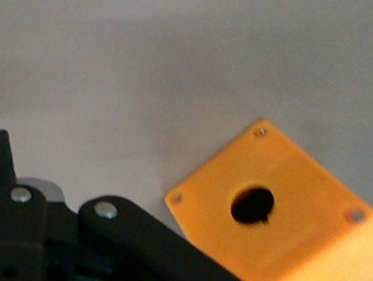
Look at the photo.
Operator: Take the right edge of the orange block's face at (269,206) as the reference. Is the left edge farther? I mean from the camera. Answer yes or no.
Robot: yes
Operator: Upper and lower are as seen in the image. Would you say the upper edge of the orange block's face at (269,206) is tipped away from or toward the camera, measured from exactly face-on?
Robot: away
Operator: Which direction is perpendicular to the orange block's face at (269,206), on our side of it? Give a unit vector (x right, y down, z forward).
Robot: x=-0.54, y=-0.56, z=-0.63
